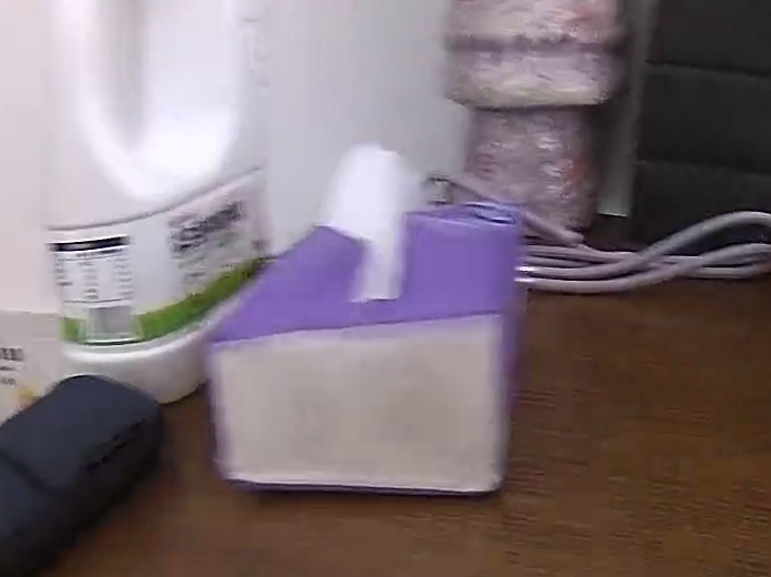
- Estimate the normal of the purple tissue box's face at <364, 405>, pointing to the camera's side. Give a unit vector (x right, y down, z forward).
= x=-0.20, y=0.34, z=-0.92
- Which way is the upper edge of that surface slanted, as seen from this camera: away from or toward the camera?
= toward
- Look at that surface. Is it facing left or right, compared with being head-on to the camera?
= left
